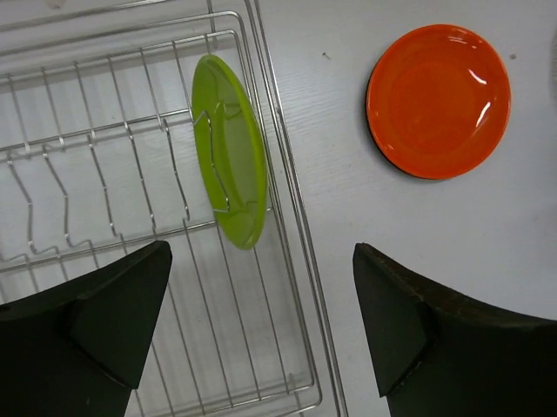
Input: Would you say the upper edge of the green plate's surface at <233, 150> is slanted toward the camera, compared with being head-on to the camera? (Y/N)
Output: Y
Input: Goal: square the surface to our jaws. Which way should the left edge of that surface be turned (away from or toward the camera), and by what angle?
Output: turn it toward the camera by 64 deg
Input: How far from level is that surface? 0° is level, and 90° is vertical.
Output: 72 deg
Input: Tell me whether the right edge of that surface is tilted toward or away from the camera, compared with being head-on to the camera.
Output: toward the camera
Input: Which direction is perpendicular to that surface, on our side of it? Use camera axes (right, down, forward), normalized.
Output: (-0.90, 0.23, -0.38)
